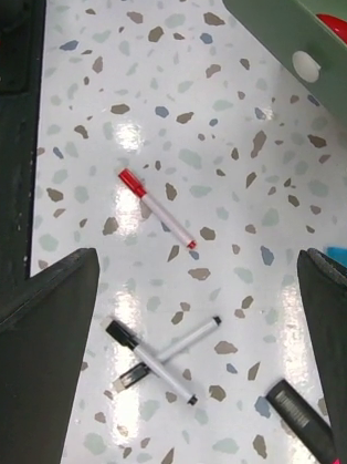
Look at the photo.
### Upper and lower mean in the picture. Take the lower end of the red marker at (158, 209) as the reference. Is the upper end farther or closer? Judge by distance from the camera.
Farther

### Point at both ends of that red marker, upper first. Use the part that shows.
(121, 171) and (195, 247)

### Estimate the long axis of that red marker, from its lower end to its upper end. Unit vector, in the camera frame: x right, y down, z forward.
x=-0.69, y=-0.71, z=0.15

